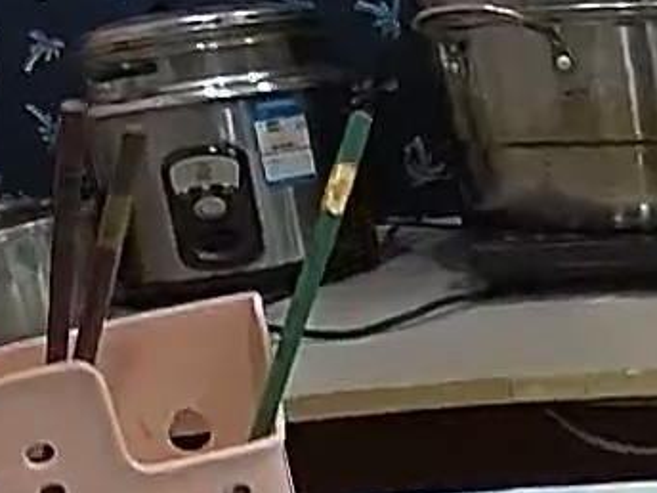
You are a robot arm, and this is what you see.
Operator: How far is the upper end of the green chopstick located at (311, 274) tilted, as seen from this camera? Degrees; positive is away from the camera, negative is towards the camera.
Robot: 7
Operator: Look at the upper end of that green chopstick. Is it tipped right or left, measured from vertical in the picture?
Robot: right
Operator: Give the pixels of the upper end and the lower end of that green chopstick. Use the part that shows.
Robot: (364, 109) and (257, 441)
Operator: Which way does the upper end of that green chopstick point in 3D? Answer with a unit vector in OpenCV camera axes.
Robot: x=0.30, y=-0.94, z=0.15
